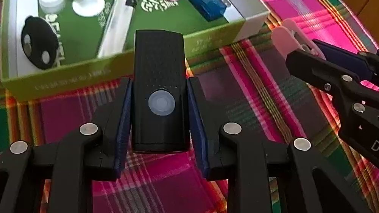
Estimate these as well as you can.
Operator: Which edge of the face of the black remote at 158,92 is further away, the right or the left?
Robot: Right.
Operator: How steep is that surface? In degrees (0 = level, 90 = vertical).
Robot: 6 degrees.
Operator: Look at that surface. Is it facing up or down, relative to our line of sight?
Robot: Up.
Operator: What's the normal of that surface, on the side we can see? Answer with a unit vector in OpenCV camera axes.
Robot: x=0.28, y=-0.28, z=-0.92
